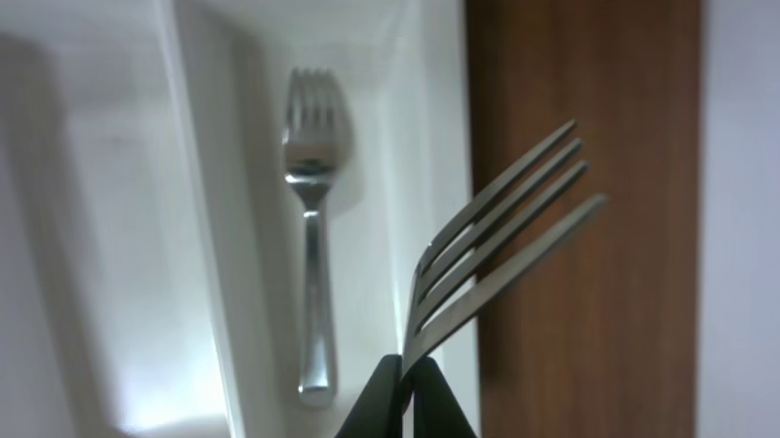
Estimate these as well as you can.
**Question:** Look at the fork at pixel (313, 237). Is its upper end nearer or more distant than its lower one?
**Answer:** Nearer.

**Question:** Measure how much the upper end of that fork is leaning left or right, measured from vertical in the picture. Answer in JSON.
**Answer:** {"direction": "left", "degrees": 2}

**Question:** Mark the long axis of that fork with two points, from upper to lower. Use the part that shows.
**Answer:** (308, 70) and (320, 408)

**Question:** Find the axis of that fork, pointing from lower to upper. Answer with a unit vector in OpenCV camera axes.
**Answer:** x=0.00, y=-0.99, z=-0.16

